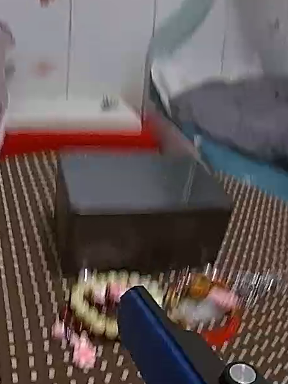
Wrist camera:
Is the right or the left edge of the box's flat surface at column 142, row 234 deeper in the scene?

The right edge

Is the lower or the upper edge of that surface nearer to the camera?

The upper edge

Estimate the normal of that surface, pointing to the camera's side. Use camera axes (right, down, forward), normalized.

(0.29, 0.50, -0.82)

